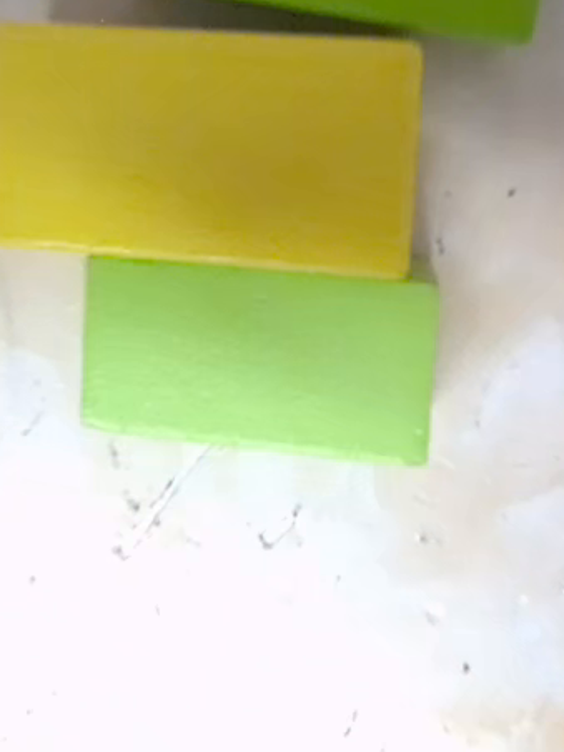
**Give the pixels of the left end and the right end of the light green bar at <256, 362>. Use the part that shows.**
<82, 341> and <434, 383>

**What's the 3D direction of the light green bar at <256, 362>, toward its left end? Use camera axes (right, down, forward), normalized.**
(-0.99, -0.11, 0.07)

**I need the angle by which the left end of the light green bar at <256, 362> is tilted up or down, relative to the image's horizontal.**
Up by 7°

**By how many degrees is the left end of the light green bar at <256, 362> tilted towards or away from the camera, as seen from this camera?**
Away from the camera by 6°

